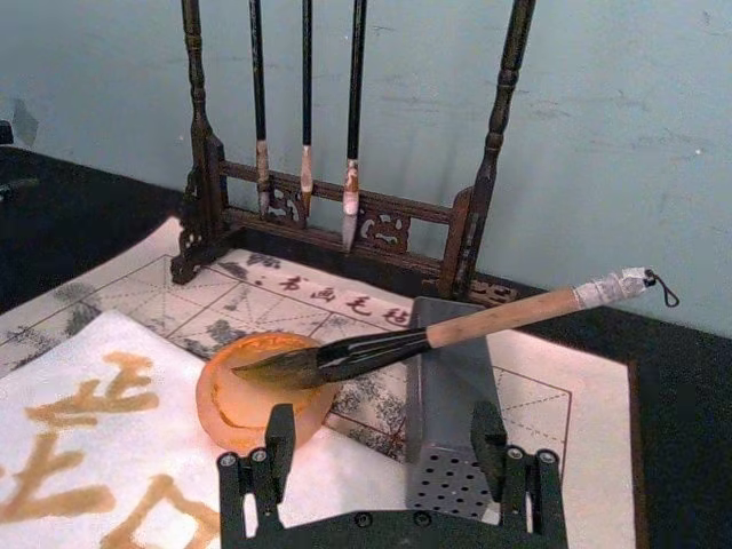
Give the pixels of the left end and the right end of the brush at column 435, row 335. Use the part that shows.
column 236, row 387 and column 656, row 276

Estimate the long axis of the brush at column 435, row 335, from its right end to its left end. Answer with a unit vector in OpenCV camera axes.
(-0.89, 0.30, 0.34)

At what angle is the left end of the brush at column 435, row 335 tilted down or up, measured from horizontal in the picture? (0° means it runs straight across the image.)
down by 15°

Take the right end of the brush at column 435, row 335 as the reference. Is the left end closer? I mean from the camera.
no

